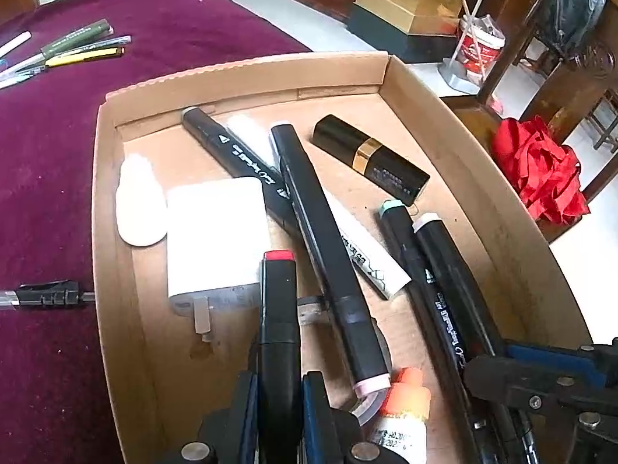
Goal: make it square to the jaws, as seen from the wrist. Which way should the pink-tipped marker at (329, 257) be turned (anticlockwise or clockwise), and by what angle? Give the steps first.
Ends: upper (277, 125); lower (376, 391)
Axis, lower to upper (right, down, forward): (-0.28, -0.79, 0.55)
Fingers: (-0.09, -0.11, 0.99)
Result: Turn it 18 degrees clockwise.
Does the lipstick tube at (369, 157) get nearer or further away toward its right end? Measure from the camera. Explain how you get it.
Ends: right (420, 194); left (316, 123)
Axis, left to right (right, down, forward): (0.76, 0.59, -0.26)
Result: Nearer.
